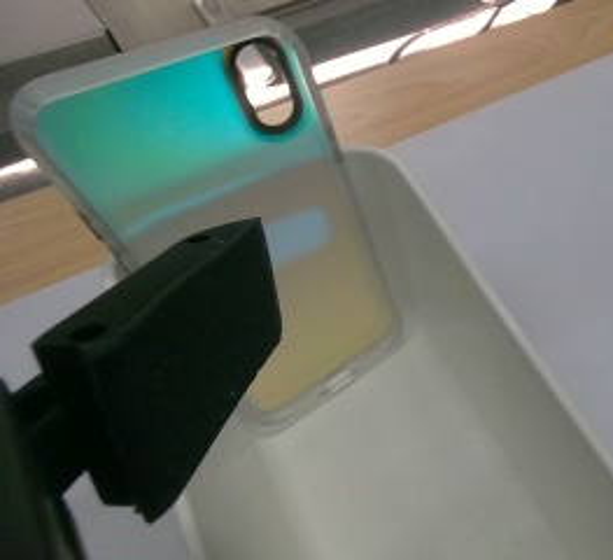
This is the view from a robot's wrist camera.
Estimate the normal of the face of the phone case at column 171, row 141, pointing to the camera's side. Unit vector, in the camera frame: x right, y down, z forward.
(0.47, 0.58, -0.67)
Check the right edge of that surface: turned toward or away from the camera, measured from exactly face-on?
Away
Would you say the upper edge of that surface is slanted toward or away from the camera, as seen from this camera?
Toward
